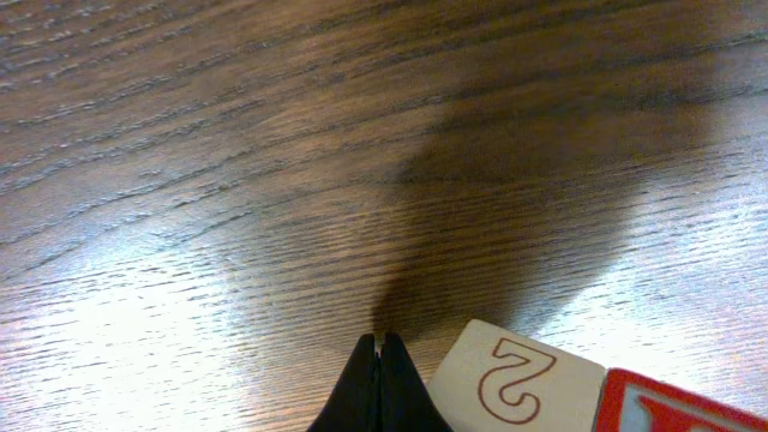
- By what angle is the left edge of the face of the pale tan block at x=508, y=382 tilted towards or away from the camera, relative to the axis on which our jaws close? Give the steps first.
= Normal (right, down, forward): x=-0.13, y=-0.85, z=-0.51
Line between the fingertips: x=1.00, y=0.01, z=0.00
Result: 8 degrees away
